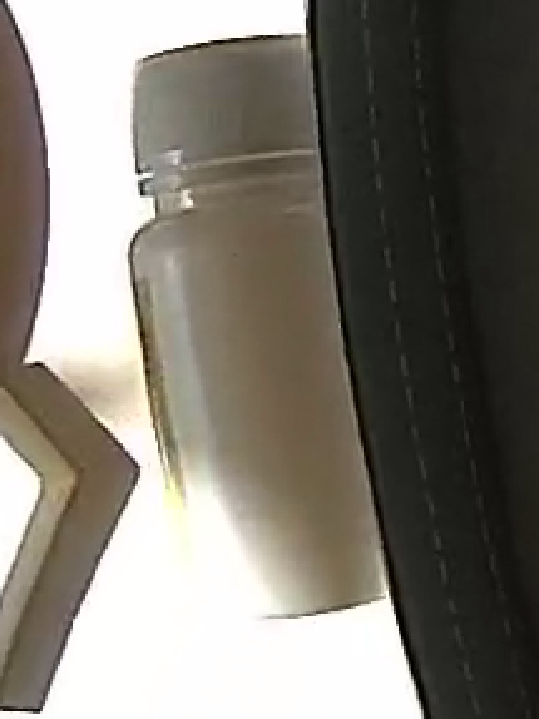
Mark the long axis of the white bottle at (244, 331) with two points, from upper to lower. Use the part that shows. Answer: (216, 40) and (298, 618)
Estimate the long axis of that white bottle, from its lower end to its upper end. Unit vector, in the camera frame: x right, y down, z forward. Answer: (-0.14, -0.99, 0.00)
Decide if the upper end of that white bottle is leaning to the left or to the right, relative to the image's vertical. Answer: left
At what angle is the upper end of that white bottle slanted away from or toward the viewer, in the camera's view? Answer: 1° away
